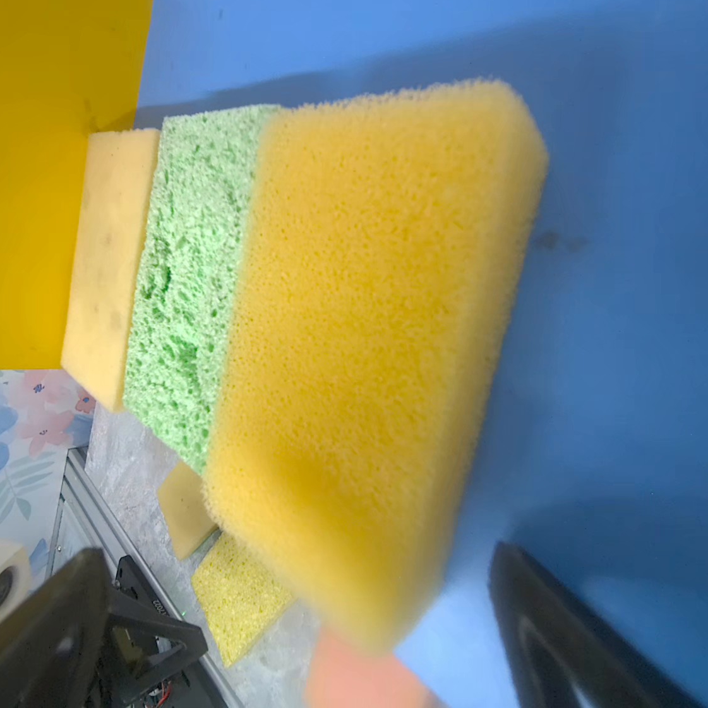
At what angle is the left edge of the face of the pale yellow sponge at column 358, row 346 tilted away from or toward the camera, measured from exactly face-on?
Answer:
34° away
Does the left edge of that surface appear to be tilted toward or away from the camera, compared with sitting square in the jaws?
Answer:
away
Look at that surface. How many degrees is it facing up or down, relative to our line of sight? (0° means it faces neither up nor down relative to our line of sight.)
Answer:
0°
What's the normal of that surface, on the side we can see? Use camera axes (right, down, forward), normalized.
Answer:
(-0.57, 0.01, -0.82)
